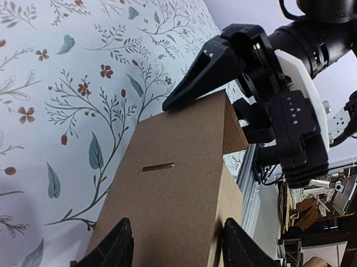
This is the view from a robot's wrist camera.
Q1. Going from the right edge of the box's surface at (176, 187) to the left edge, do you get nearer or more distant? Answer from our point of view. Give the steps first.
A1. Normal (right, down, forward): x=-0.54, y=-0.62, z=-0.58
Result: More distant

